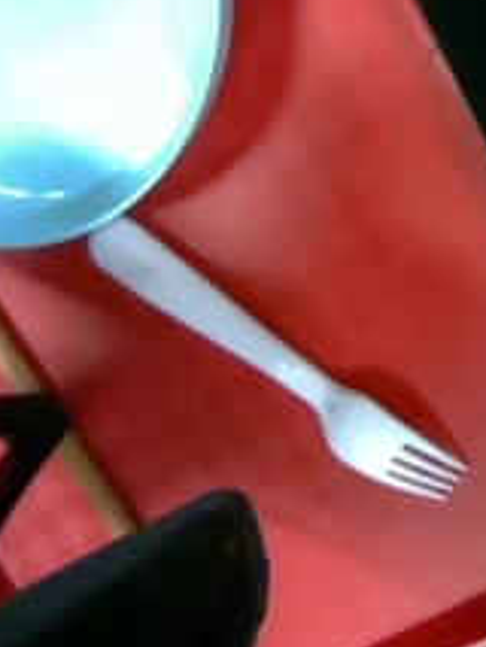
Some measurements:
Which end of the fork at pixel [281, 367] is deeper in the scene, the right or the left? Left.
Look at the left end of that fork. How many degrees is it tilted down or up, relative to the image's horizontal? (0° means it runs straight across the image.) Up by 38 degrees.
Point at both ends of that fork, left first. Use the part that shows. [100, 227] and [448, 495]
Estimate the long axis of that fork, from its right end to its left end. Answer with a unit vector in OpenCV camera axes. [-0.73, -0.63, 0.27]
